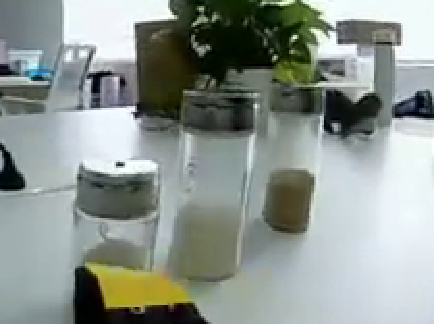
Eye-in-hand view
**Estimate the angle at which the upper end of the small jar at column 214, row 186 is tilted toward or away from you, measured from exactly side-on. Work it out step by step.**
Ends: upper column 220, row 91; lower column 199, row 279
Axis, lower to upper (right, down, forward): x=0.06, y=-0.97, z=-0.21
Result: Toward by 16°.

